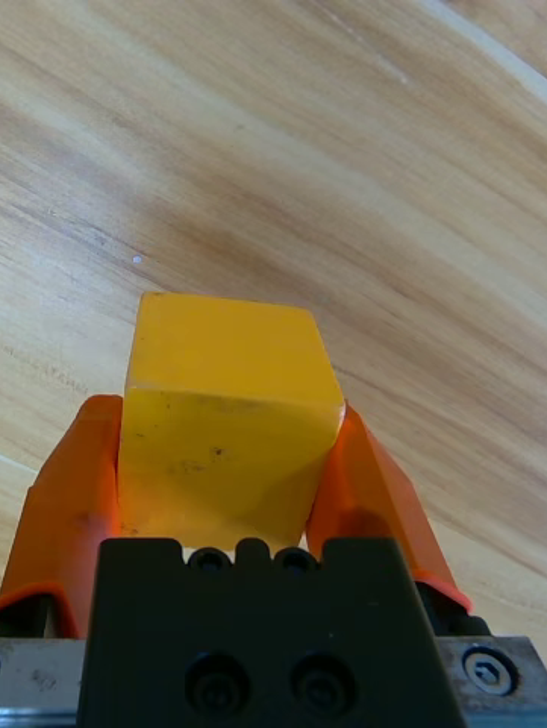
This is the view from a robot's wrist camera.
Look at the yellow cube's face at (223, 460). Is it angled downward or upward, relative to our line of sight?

Downward.

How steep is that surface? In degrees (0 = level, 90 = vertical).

7°.

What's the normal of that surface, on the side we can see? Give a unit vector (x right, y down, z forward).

x=0.12, y=0.50, z=-0.86

